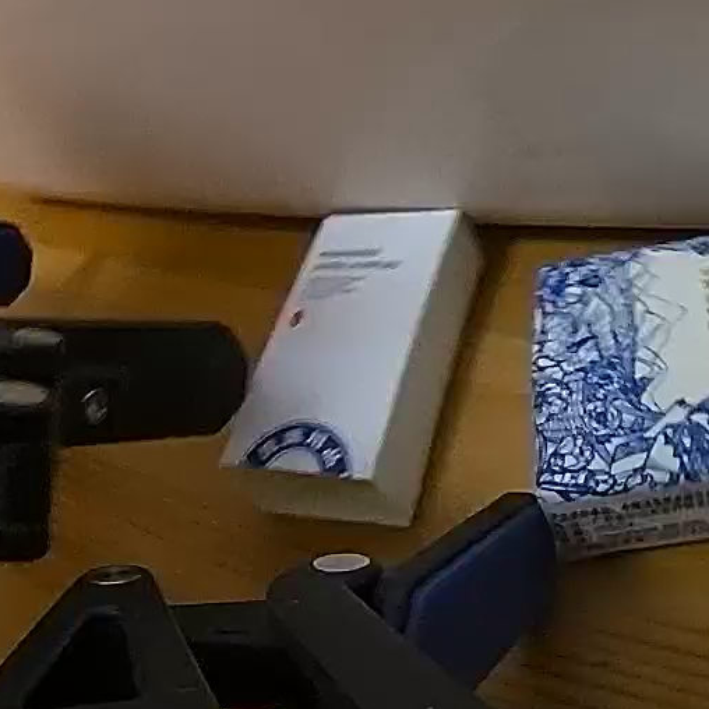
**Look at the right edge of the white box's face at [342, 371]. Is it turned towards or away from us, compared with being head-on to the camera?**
towards us

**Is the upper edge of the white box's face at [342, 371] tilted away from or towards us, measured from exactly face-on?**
away from us

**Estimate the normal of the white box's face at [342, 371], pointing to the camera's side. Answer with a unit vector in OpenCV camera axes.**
x=-0.36, y=-0.60, z=-0.71

